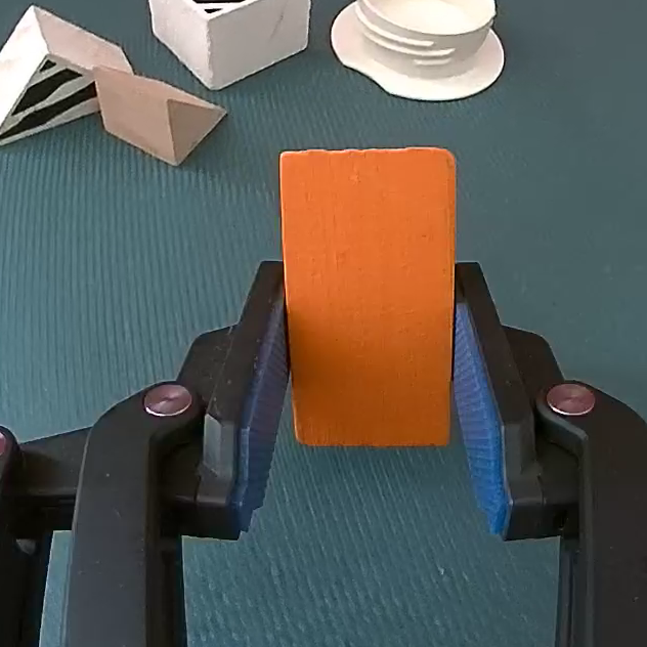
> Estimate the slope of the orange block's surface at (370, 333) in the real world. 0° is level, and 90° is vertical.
55 degrees
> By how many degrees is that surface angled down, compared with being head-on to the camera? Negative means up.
28
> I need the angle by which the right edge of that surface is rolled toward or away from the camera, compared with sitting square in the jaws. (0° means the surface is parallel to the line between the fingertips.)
1 degree toward
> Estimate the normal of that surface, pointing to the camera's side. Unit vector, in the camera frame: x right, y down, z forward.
(-0.08, 0.45, -0.89)
